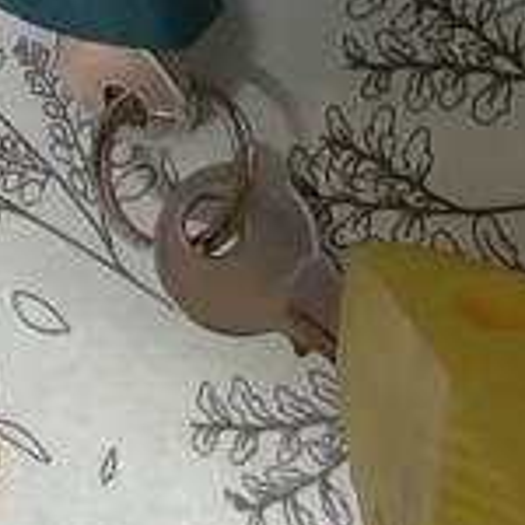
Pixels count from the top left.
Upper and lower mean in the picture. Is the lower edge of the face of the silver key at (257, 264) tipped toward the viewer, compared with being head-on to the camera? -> nope
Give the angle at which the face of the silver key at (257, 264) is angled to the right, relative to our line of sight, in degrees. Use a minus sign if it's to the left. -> -25
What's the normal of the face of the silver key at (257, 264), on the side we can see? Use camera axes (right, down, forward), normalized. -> [-0.41, 0.17, -0.89]
